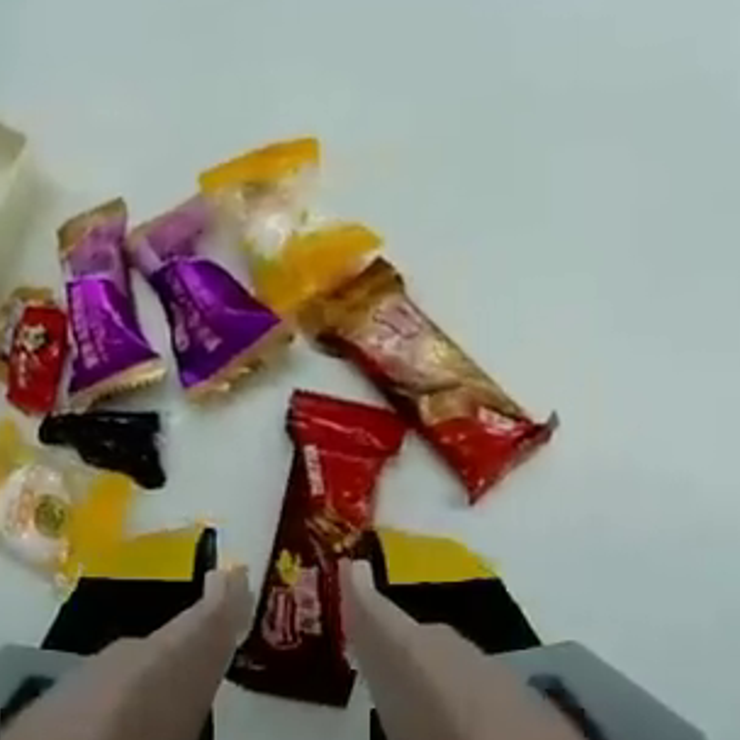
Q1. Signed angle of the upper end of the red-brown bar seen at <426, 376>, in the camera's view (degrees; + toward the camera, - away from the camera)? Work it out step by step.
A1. Ends: upper <334, 281>; lower <515, 472>
Axis, lower to upper (right, down, forward): (-0.64, -0.70, 0.32)
Result: -15

